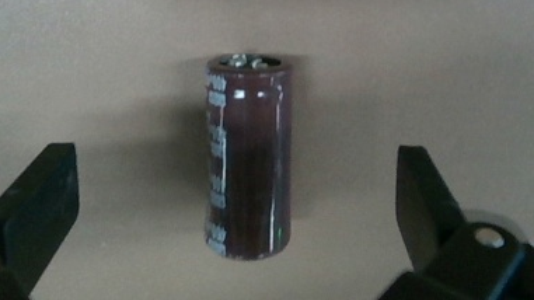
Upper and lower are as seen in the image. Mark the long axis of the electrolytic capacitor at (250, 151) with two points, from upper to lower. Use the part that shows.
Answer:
(249, 55) and (251, 258)
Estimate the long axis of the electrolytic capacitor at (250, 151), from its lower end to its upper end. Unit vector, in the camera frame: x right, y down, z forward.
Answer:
[-0.01, -0.93, -0.36]
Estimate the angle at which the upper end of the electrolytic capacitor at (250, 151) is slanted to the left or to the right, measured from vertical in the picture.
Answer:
Left by 1°.
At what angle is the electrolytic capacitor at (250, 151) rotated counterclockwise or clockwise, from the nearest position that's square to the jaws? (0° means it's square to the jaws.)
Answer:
0°.
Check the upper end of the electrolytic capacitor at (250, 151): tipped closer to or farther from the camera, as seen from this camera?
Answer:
Closer.
